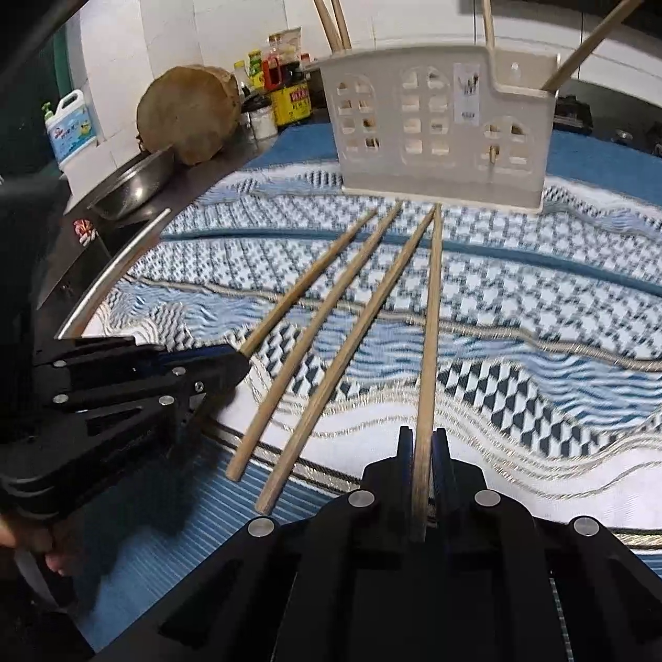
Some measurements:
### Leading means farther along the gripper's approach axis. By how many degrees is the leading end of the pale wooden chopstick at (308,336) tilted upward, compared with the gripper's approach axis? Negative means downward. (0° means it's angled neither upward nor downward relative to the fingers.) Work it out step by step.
Ends: upper (402,202); lower (231,479)
Axis, lower to upper (right, down, forward): x=0.46, y=-0.75, z=0.47
Fingers: x=0.26, y=-0.18, z=0.95
Result: 42

